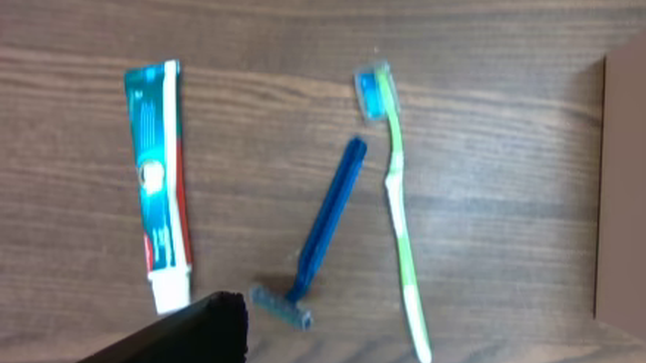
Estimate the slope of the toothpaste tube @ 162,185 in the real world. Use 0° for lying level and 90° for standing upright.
3°.
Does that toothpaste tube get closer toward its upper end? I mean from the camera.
No.
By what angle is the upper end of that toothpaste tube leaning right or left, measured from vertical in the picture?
Left by 5°.
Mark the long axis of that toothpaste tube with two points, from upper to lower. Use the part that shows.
151,60 and 173,310
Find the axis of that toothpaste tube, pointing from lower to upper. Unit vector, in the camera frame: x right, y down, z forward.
x=-0.14, y=-0.98, z=0.15
